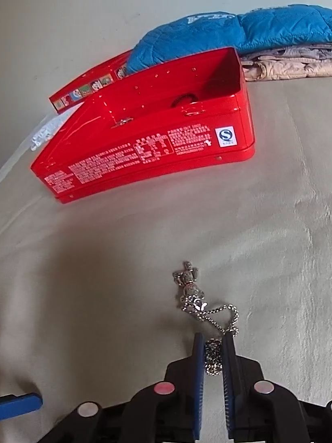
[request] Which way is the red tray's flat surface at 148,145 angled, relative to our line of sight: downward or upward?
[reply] down
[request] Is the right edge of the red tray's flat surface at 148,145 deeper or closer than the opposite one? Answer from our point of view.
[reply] closer
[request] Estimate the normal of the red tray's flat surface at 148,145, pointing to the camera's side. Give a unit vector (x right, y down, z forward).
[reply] [-0.15, 0.77, -0.62]
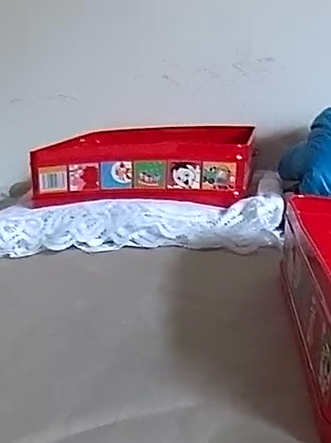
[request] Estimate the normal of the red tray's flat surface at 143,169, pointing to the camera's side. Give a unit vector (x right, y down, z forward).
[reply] [-0.19, 0.15, -0.97]
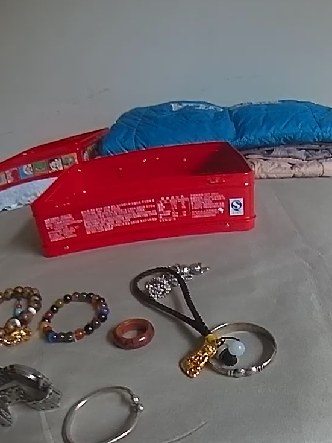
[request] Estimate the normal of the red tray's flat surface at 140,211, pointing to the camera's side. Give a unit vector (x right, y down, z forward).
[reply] [-0.02, 0.32, -0.95]
